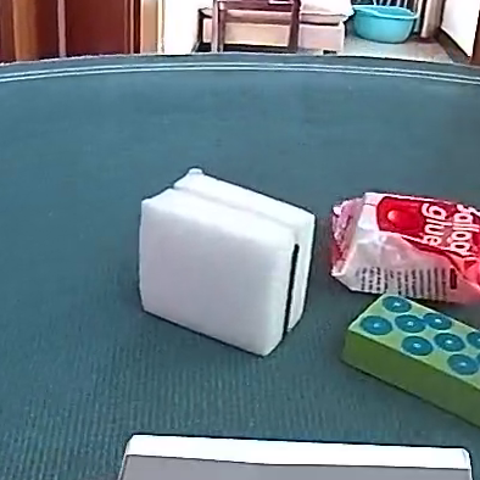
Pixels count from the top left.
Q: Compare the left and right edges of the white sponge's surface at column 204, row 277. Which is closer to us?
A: the right edge
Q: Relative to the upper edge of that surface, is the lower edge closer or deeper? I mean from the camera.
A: deeper
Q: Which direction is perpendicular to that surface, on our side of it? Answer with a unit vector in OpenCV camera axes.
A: [-0.49, 0.40, -0.78]
